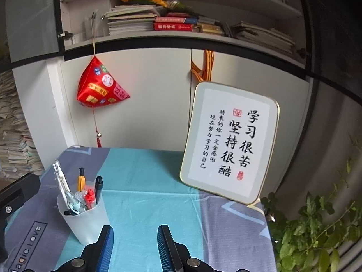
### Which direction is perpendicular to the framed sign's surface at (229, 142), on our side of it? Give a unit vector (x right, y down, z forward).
x=-0.25, y=-0.02, z=-0.97

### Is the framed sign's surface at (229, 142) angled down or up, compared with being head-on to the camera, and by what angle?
0 degrees

